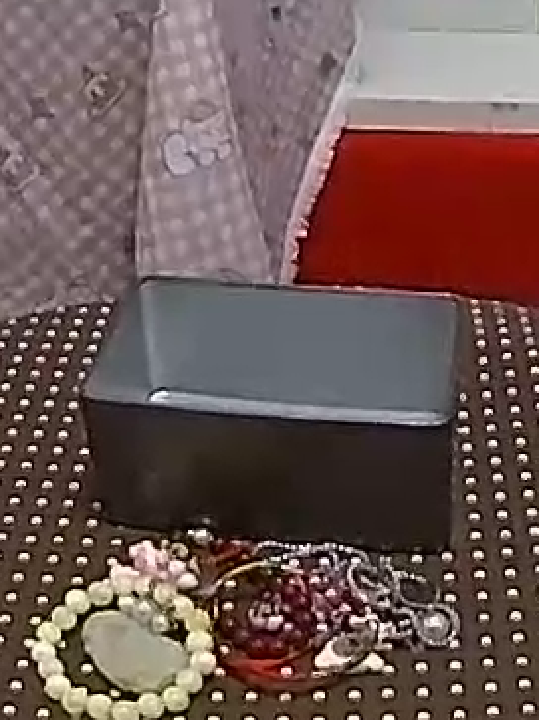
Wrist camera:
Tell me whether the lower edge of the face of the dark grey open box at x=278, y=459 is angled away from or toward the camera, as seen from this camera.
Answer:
away
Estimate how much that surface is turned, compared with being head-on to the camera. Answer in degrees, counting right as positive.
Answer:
-13
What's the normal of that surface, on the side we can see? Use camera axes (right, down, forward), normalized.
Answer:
(-0.18, 0.55, -0.82)
